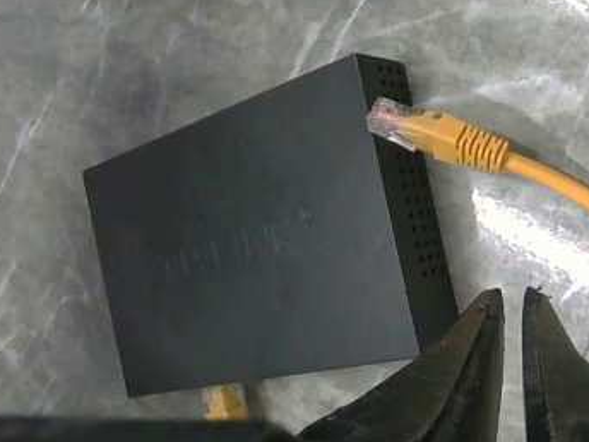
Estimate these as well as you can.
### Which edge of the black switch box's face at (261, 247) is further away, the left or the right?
Left

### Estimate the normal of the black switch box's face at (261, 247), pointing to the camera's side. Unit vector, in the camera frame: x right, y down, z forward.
[-0.72, 0.07, -0.69]

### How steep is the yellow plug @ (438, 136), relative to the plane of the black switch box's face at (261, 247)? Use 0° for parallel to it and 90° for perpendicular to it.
18°

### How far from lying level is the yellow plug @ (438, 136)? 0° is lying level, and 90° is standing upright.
18°

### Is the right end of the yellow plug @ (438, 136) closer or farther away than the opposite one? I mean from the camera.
Closer

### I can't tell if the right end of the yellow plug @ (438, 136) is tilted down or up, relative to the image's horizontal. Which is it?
Down

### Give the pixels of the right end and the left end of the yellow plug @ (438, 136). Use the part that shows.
(506, 159) and (369, 113)

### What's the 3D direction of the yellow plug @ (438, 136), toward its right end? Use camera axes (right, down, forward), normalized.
[0.85, 0.32, -0.41]

